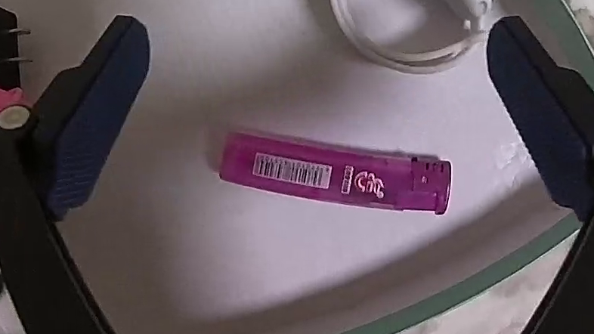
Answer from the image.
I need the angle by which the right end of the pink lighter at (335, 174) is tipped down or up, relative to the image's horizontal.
Down by 8 degrees
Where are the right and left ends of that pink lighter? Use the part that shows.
(451, 185) and (221, 152)
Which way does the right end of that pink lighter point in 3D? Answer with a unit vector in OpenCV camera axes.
(0.98, 0.18, -0.10)
